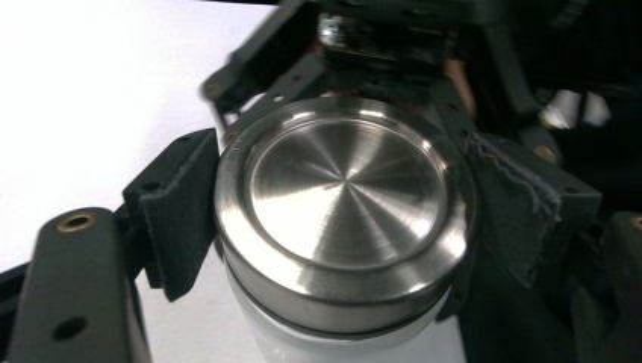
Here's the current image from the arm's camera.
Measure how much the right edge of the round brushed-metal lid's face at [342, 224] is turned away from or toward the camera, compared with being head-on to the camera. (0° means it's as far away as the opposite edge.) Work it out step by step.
Normal (right, down, forward): [0.01, -0.56, -0.83]
Result: away from the camera by 5°

